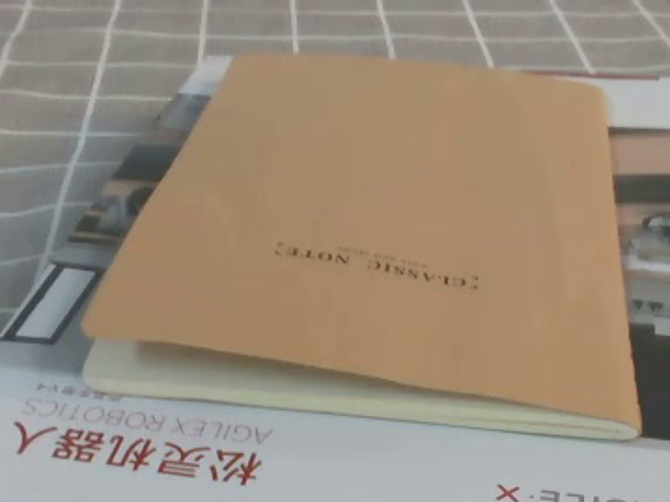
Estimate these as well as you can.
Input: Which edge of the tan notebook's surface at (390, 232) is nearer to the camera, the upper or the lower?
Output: The lower edge.
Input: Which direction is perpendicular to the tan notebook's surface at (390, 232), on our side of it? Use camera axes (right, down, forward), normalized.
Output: x=0.09, y=-0.85, z=-0.52
